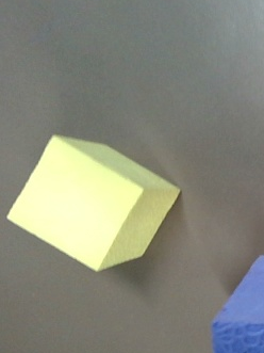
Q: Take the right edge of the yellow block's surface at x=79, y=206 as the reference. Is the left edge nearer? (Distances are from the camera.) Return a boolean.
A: False
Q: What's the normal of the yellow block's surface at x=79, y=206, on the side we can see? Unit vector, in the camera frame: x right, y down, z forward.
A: [-0.42, -0.02, -0.91]
